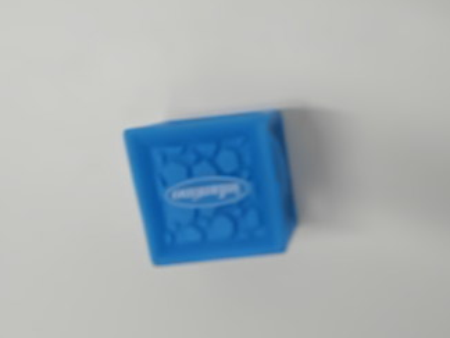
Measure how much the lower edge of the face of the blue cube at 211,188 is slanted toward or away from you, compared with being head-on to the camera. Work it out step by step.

Normal (right, down, forward): x=-0.18, y=0.10, z=-0.98
Result: away from me by 7 degrees

